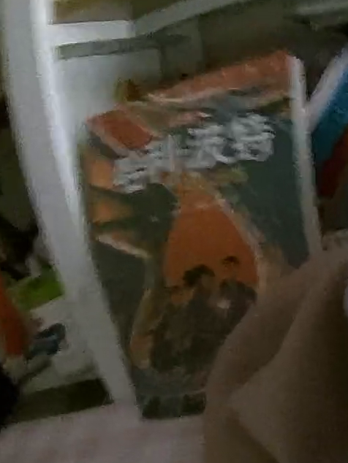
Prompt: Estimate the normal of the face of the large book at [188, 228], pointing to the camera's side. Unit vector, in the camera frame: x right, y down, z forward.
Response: x=-0.60, y=0.13, z=-0.79

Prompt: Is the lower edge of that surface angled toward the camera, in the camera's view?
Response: No.

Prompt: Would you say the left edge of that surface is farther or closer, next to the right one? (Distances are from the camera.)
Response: Farther.

